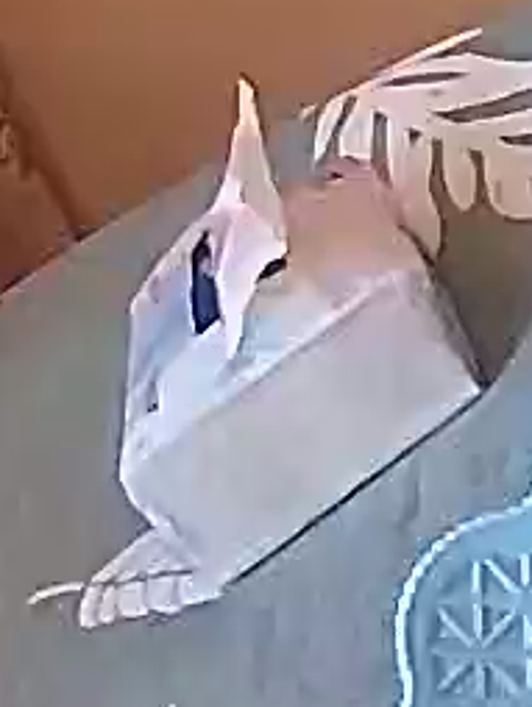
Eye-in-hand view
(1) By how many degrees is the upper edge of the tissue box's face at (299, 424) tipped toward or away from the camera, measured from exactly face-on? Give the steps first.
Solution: Normal (right, down, forward): x=0.01, y=0.31, z=-0.95
Result: 20 deg toward the camera
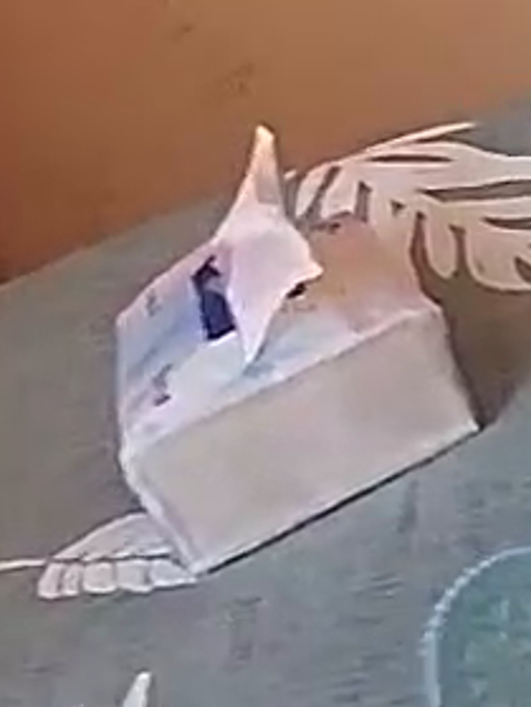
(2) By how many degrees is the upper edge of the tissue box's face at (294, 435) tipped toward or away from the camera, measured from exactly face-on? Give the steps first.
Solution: Normal (right, down, forward): x=0.06, y=0.26, z=-0.96
Result: 18 deg toward the camera
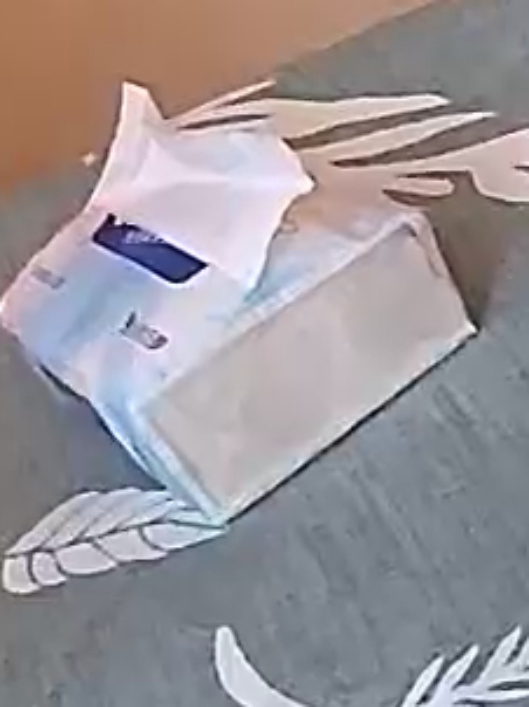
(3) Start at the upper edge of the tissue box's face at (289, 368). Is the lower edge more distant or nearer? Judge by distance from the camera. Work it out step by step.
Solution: Normal (right, down, forward): x=0.40, y=0.20, z=-0.89
Result: more distant
